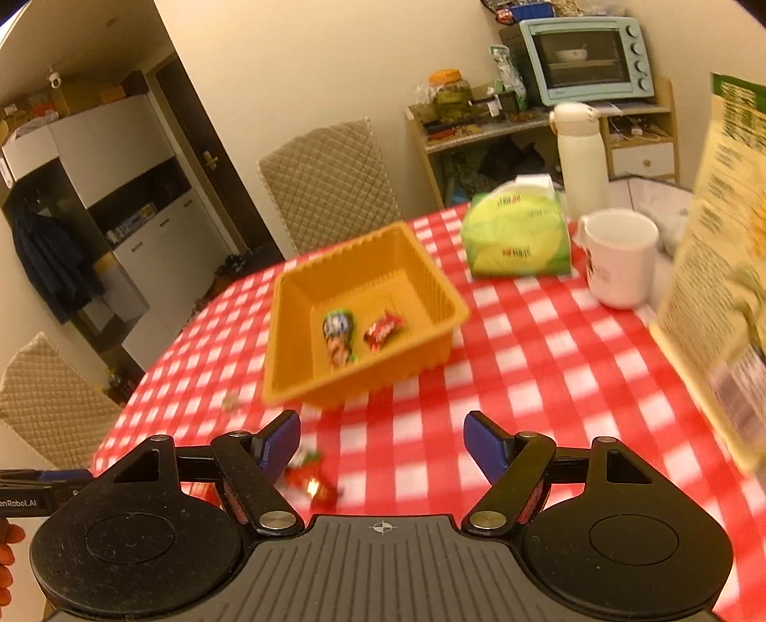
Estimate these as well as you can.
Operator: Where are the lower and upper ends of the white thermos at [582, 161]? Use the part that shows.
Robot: [589, 221] and [571, 102]
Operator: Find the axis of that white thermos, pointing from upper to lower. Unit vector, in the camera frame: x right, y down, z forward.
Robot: (0.33, 0.80, 0.51)
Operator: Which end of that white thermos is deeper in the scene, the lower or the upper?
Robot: Lower
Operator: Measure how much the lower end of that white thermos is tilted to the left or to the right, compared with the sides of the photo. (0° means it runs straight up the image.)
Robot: 9 deg right
